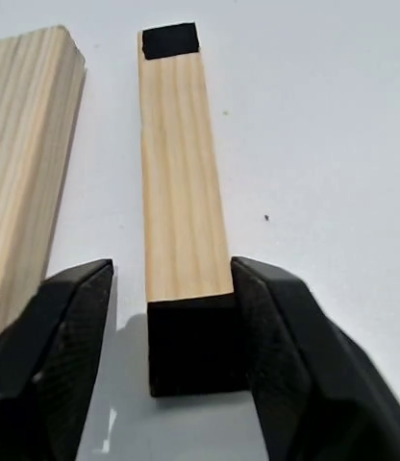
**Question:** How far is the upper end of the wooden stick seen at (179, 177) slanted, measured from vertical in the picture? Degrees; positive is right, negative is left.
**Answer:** -4

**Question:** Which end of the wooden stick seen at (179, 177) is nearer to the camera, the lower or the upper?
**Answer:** The lower end.

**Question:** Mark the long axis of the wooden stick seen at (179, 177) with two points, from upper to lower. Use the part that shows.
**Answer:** (167, 26) and (189, 299)

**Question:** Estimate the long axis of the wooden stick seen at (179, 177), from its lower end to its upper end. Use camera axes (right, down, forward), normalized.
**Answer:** x=-0.09, y=-0.93, z=0.35

